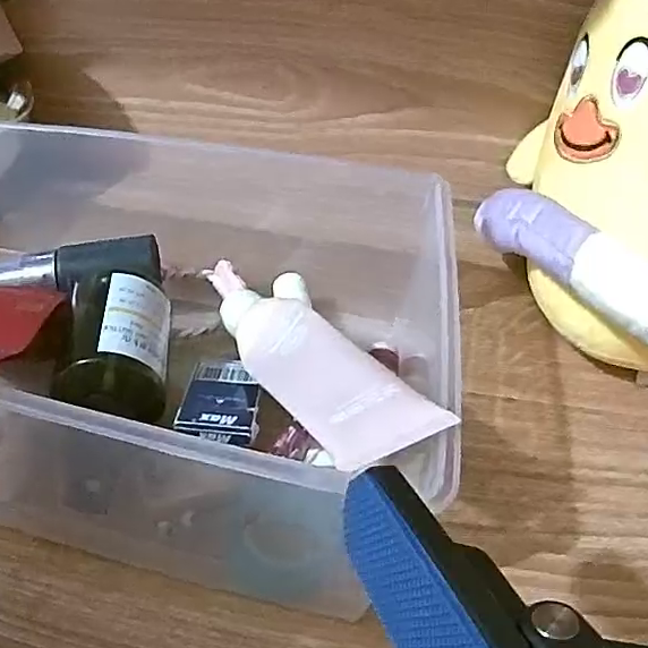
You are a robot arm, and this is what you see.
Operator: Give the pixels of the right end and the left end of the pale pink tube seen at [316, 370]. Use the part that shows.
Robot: [419, 472] and [210, 271]
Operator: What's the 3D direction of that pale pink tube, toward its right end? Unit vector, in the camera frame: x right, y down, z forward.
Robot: x=0.37, y=0.28, z=-0.88
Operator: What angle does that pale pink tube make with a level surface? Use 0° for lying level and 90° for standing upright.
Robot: 23°
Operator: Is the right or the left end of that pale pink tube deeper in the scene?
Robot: left
